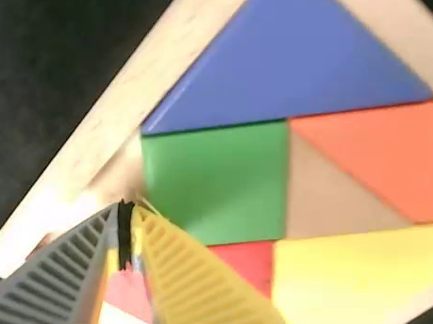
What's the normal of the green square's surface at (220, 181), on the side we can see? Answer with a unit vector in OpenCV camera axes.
x=0.13, y=0.49, z=-0.86

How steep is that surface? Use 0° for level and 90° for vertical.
1°

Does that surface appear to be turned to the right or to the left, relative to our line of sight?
right

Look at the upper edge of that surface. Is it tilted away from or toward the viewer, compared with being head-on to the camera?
toward

